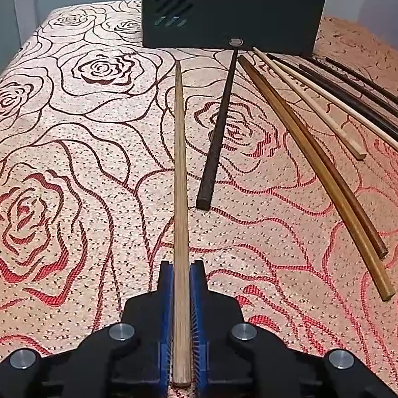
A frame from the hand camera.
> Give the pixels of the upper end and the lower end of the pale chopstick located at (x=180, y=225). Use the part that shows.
(x=178, y=61) and (x=182, y=388)
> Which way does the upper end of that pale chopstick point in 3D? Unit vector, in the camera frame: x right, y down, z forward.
x=-0.05, y=-0.71, z=0.70
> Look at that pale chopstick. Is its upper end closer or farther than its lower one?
Farther
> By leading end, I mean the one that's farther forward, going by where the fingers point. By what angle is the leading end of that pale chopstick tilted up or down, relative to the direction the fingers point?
Up by 29°
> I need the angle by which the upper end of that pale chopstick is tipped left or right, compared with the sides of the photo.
Left by 1°
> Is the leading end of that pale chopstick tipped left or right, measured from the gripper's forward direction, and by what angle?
0°
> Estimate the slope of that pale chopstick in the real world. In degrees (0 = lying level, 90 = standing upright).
2°
